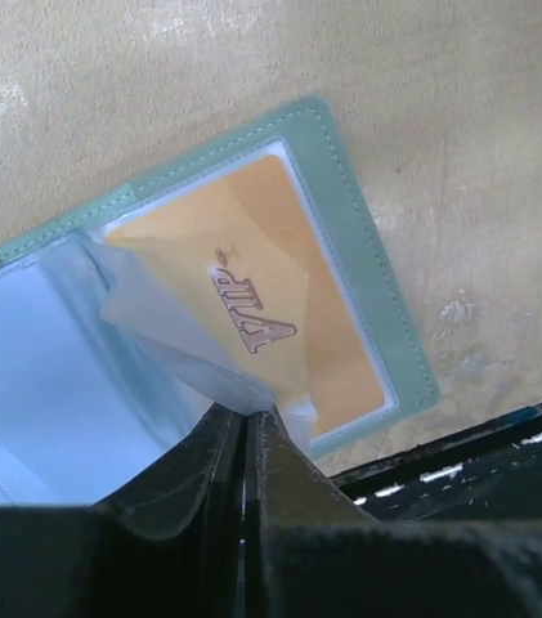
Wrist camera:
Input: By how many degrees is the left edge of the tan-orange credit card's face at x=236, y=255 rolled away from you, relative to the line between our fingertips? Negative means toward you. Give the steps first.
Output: Normal (right, down, forward): (0.19, 0.29, -0.94)
Line between the fingertips: (1.00, 0.01, 0.00)
Result: -11
